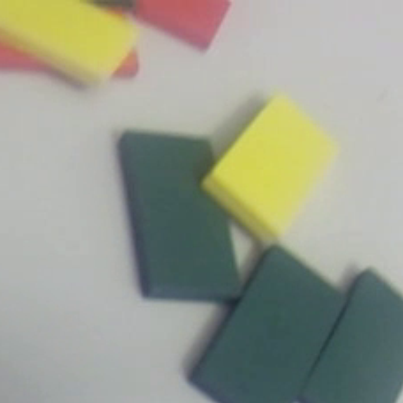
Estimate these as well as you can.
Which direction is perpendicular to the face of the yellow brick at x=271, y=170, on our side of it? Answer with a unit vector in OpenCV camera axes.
x=0.46, y=-0.50, z=-0.74
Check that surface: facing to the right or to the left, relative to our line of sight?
Right
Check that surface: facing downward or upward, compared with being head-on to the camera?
Up
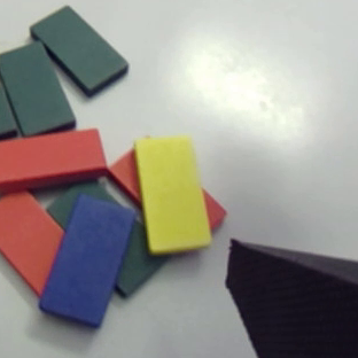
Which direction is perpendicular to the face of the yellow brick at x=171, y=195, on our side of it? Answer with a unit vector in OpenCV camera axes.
x=0.17, y=-0.39, z=-0.91
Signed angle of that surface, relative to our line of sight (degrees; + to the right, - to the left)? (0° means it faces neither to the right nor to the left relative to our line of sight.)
10
